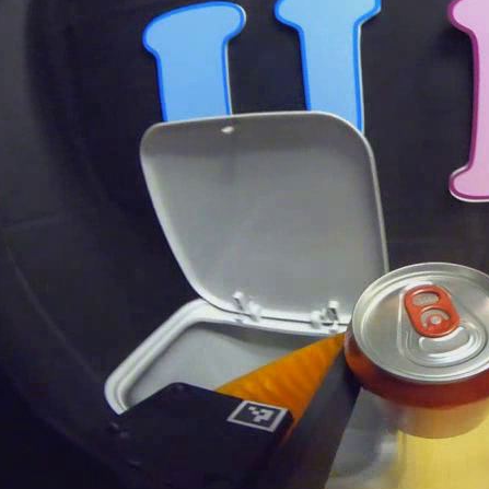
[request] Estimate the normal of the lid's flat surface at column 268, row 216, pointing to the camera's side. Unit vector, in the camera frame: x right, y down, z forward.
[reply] x=-0.40, y=0.57, z=-0.72
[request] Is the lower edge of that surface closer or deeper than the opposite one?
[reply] Deeper.
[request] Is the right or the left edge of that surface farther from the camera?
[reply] Left.
